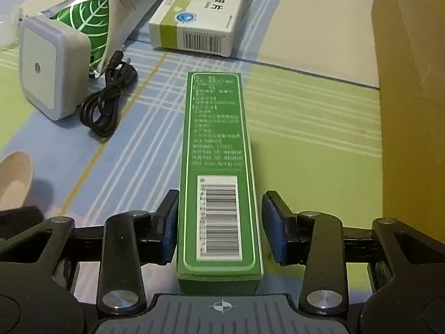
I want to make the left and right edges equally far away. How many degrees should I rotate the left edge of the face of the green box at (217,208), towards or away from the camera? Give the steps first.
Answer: Normal (right, down, forward): [0.03, -0.65, -0.76]
Result: turn it away from the camera by 1°
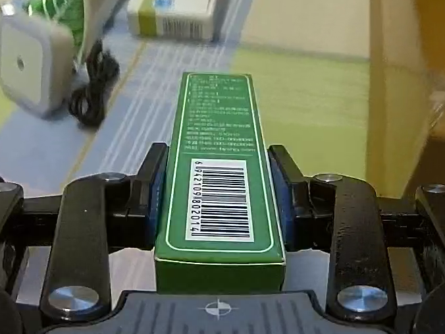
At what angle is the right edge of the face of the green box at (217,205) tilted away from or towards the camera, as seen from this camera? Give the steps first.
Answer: Normal (right, down, forward): [-0.01, -0.84, -0.55]
Result: towards by 1°
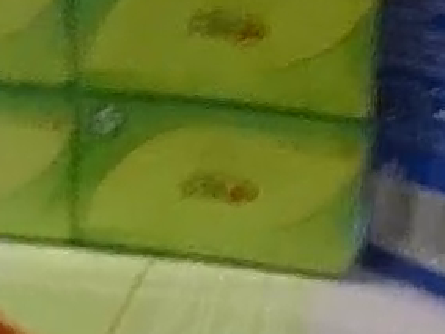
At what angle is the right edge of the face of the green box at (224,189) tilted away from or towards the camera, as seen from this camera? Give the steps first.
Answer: Normal (right, down, forward): [-0.08, 0.25, -0.97]
Result: towards by 5°
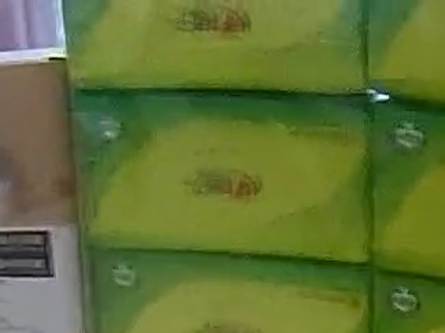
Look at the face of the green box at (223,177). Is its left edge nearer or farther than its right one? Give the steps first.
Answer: Normal (right, down, forward): [-0.24, 0.12, -0.96]
Result: farther
